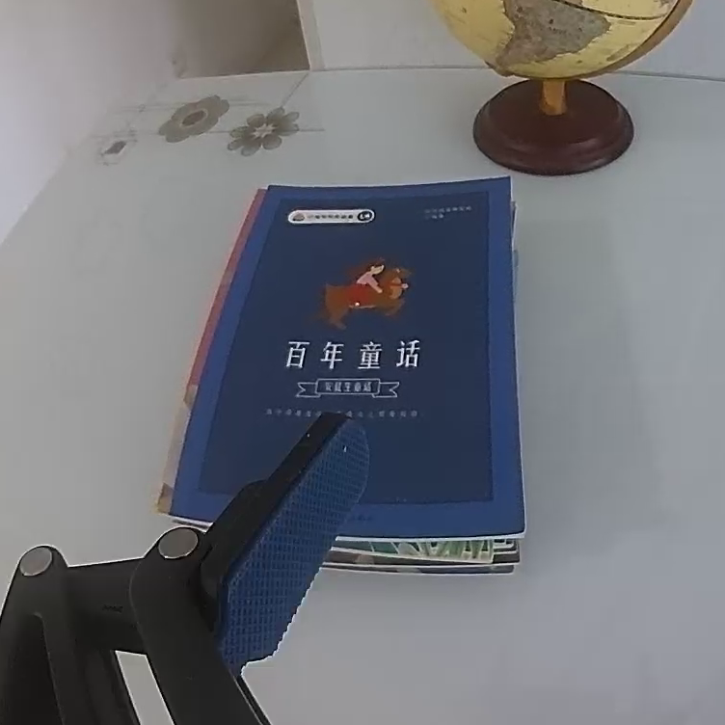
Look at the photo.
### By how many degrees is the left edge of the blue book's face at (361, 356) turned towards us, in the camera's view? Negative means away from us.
-17

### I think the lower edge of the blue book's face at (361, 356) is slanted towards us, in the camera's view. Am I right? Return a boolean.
True

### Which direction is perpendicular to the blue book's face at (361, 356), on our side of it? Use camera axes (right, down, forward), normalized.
(-0.24, -0.56, -0.79)

